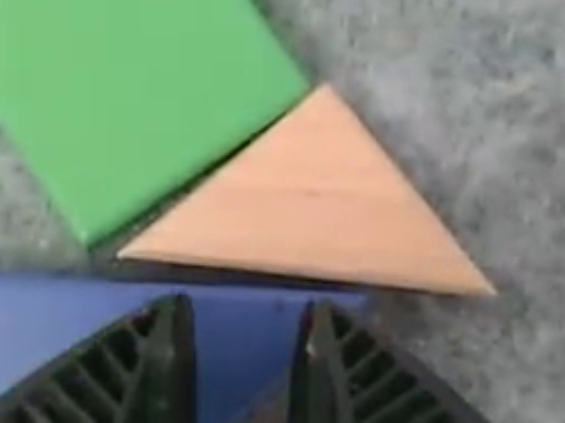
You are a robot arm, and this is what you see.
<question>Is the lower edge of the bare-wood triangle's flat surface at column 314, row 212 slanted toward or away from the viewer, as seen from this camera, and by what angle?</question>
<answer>Toward by 1 degree.</answer>
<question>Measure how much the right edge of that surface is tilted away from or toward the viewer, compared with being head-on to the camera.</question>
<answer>Away by 4 degrees.</answer>
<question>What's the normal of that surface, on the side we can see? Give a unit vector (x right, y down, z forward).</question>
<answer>[0.04, -0.02, -1.00]</answer>
